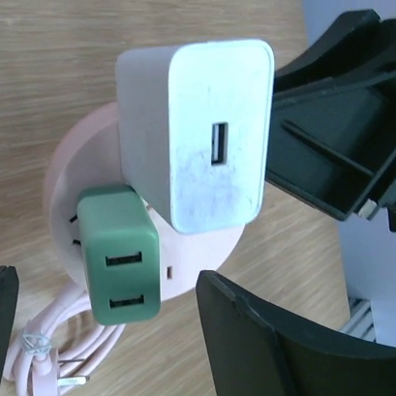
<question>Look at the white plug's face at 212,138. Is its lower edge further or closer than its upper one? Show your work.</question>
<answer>Normal (right, down, forward): (0.33, 0.34, -0.88)
Result: Further.</answer>
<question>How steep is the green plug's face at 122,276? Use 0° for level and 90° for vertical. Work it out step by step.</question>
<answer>Normal (right, down, forward): (0.32, 0.30, -0.90)
Up: (0.74, -0.07, -0.66)
Result: 36°.</answer>
